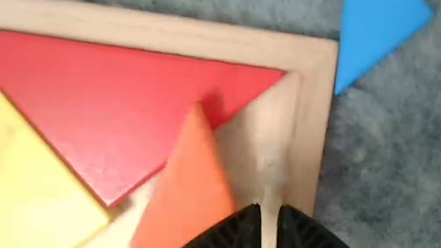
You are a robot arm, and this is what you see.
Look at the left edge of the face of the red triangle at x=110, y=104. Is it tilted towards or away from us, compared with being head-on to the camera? away
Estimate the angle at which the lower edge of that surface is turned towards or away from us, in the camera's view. away by 3°
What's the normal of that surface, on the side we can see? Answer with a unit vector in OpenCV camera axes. [-0.18, 0.08, -0.98]
